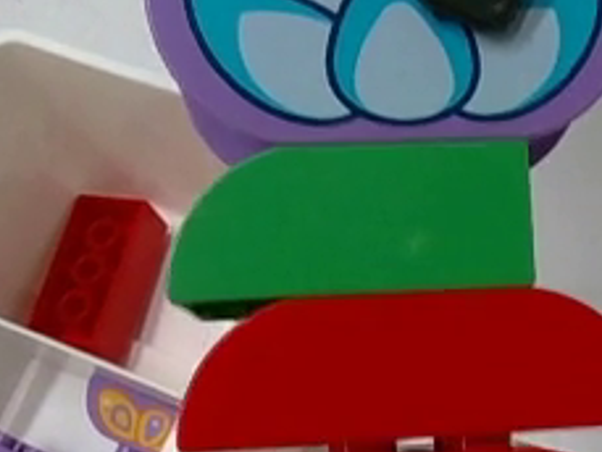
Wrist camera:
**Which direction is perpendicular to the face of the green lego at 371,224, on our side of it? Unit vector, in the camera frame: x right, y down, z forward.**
x=-0.12, y=-0.29, z=-0.95

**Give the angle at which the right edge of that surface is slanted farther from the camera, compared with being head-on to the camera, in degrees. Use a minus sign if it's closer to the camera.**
-3

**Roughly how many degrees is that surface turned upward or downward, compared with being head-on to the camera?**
Upward by 17 deg

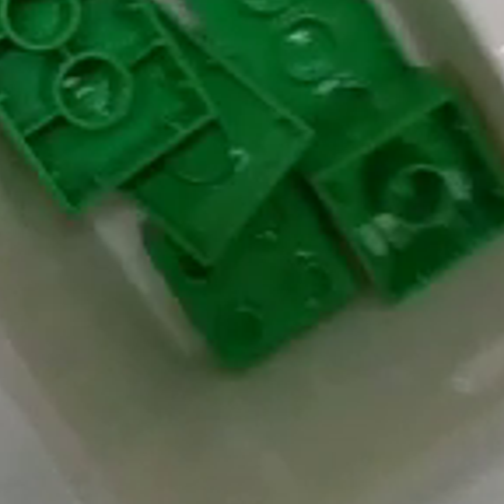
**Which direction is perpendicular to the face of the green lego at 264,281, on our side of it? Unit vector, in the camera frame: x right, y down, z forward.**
x=0.11, y=0.29, z=-0.95

